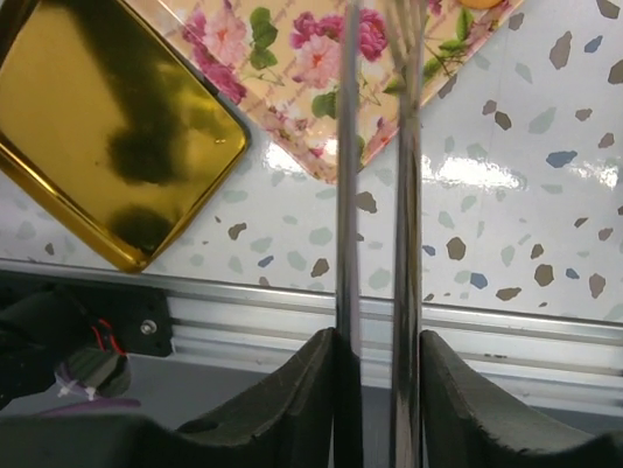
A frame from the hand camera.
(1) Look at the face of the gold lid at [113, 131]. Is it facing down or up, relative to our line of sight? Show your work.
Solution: Normal (right, down, forward): x=-0.28, y=0.36, z=-0.89
Result: down
